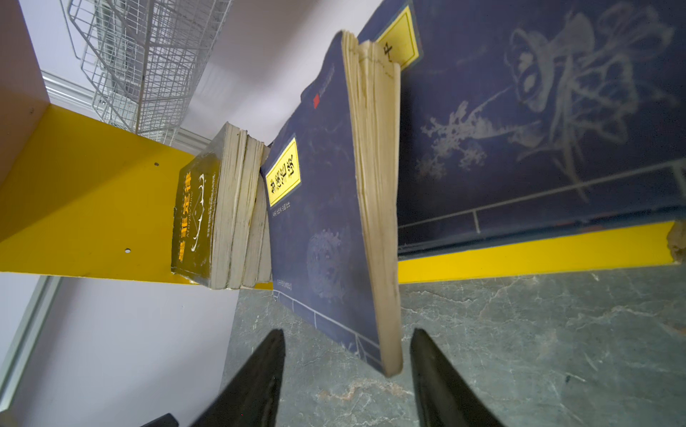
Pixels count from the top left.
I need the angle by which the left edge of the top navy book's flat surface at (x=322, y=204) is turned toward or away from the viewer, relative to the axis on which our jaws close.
Away by 61 degrees
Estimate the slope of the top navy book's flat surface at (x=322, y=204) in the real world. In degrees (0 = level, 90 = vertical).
19 degrees
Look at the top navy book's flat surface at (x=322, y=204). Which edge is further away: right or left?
Left
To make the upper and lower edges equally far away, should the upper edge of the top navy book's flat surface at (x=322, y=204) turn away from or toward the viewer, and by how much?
Turn it away from the viewer by 3 degrees
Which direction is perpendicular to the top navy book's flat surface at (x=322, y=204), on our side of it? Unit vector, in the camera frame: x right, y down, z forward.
(-0.88, 0.04, -0.48)
